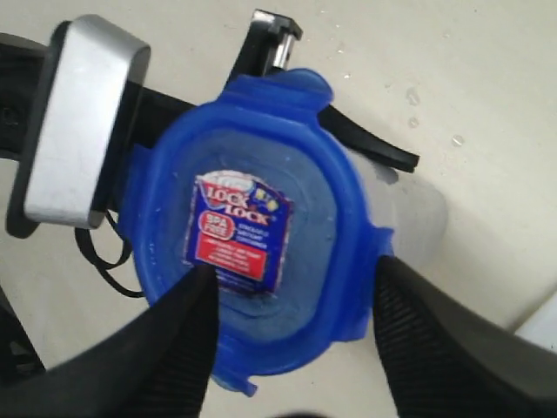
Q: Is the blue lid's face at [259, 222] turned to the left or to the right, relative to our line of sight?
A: to the left
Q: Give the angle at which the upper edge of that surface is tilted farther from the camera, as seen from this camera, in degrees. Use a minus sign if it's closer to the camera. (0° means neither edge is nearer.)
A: -3
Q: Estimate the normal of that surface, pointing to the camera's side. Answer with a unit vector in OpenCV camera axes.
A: [-0.45, 0.02, -0.89]
